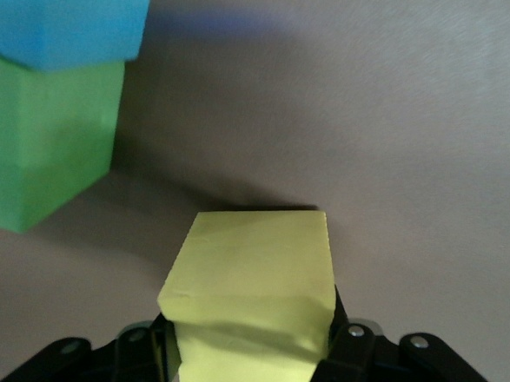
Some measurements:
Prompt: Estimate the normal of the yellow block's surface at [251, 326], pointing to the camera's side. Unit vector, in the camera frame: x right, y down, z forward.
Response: (-0.12, 0.39, -0.91)

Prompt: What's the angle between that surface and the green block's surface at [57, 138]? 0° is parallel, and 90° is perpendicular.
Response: 90°

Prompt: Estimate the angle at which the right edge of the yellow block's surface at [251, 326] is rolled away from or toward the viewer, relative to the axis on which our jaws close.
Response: 4° toward the viewer

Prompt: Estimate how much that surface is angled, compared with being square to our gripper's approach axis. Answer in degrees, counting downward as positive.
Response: 14

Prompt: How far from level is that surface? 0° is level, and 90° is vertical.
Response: 2°

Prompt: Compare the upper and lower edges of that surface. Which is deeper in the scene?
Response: the lower edge

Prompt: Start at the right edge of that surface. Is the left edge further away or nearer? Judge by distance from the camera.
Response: further away

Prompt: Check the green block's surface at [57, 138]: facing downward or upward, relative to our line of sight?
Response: downward

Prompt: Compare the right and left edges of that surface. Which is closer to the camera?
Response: the left edge

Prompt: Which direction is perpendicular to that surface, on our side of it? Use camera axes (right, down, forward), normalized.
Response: (0.95, 0.32, 0.00)

